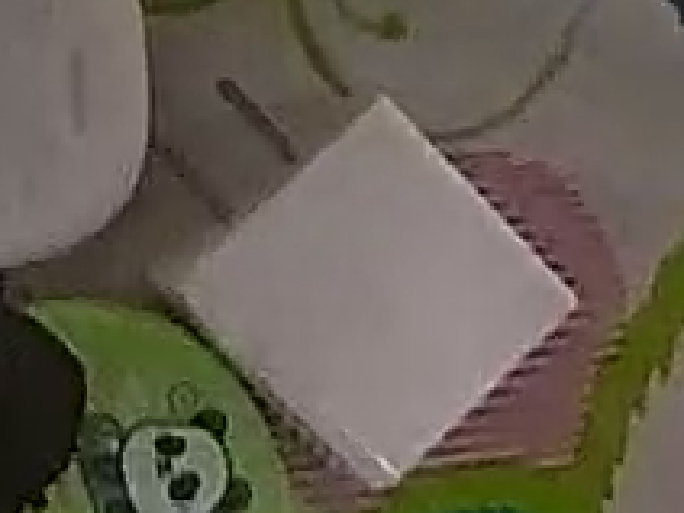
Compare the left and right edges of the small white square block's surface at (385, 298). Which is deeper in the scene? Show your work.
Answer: Normal (right, down, forward): x=0.26, y=0.06, z=-0.96
Result: Right.
